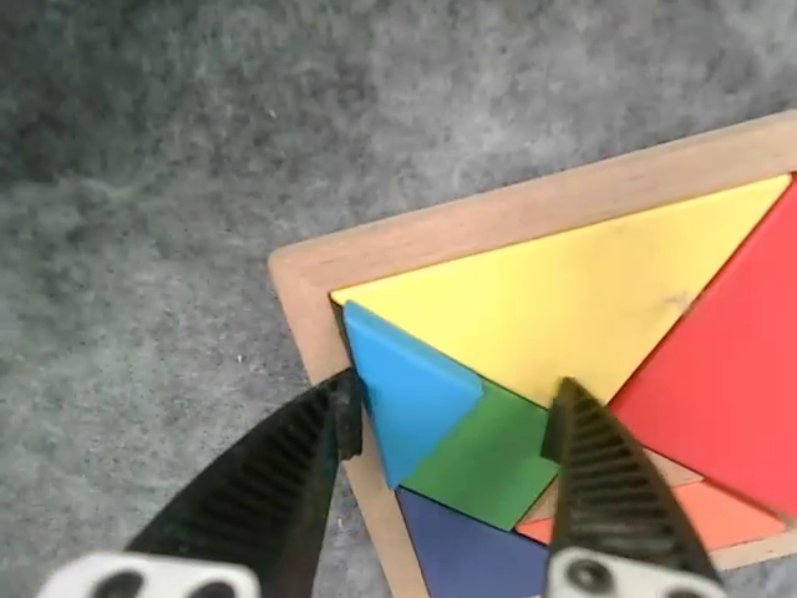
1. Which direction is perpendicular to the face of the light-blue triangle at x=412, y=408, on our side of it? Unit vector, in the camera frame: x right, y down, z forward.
(0.02, 0.49, -0.87)
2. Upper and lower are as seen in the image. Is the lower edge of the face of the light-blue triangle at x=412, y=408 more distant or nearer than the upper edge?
more distant
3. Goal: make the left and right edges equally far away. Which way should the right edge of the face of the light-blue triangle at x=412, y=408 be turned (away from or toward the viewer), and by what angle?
turn it toward the viewer by 3°
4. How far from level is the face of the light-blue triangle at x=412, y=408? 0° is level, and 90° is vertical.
7°
